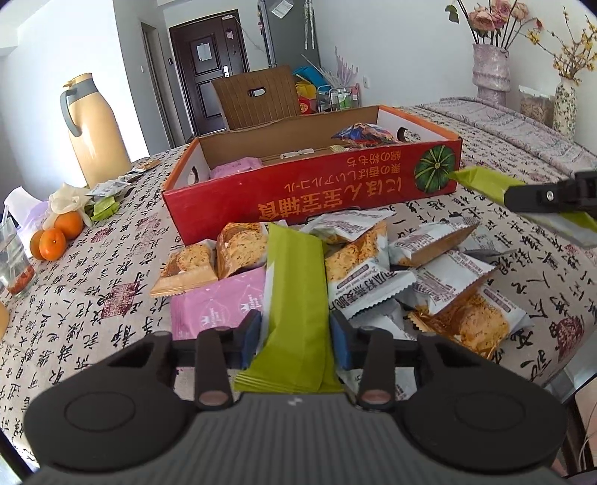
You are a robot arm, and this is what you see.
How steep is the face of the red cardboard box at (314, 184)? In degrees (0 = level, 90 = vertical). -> 88 degrees
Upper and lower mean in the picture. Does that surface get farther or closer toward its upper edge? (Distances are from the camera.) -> Closer
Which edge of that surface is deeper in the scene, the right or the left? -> The right edge
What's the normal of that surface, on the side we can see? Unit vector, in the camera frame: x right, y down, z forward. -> [0.18, 0.60, -0.78]
